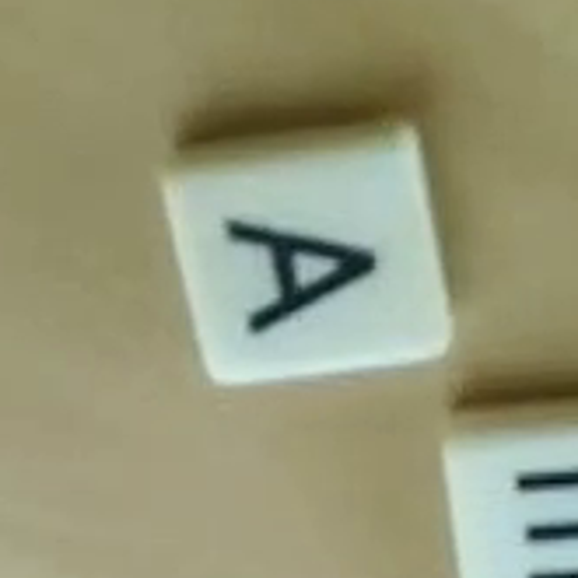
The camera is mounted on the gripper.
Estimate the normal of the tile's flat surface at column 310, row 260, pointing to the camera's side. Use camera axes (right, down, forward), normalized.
[-0.04, 0.50, -0.87]
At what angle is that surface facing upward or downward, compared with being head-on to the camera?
29 deg downward
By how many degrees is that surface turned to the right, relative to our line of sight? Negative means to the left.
-2
